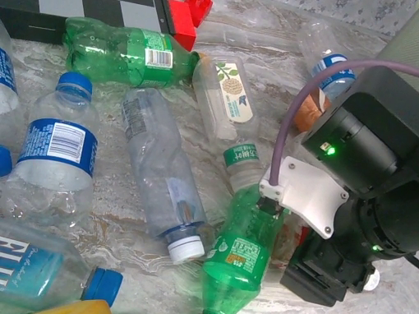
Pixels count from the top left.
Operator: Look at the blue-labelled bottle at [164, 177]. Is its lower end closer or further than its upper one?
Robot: Closer.
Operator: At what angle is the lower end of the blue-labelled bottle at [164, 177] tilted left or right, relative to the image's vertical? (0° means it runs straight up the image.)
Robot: 17 degrees right.
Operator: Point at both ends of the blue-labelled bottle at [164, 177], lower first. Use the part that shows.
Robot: [190, 259] and [137, 89]
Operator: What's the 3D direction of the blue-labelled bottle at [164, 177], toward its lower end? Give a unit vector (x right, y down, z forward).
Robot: (0.30, 0.90, -0.33)
